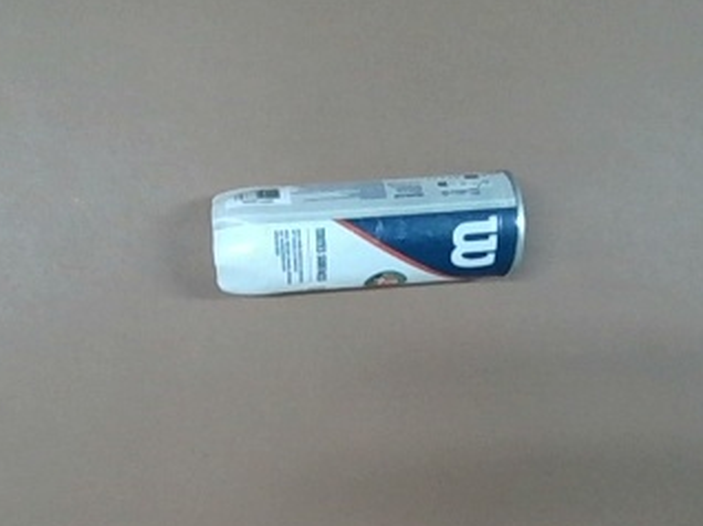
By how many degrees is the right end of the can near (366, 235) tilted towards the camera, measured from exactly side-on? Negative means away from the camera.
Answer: -7
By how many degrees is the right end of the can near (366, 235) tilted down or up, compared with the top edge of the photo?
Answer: 3° up
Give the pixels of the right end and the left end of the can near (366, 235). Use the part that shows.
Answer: (525, 226) and (212, 245)
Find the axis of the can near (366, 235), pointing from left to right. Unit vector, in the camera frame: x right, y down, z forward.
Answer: (0.99, -0.06, 0.10)
